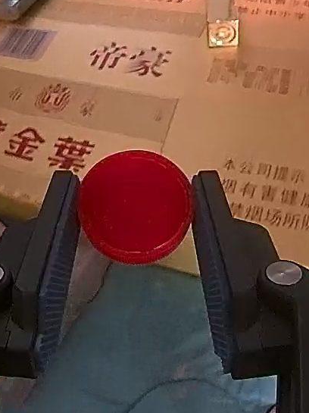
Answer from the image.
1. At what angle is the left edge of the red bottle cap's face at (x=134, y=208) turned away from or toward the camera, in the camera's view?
away by 5 degrees
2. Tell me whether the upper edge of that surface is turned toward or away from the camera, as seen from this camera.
away
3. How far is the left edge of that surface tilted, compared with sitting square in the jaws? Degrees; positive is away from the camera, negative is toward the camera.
5
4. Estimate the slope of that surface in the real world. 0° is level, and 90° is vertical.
13 degrees
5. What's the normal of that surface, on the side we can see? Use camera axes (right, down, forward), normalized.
[-0.05, -0.28, -0.96]
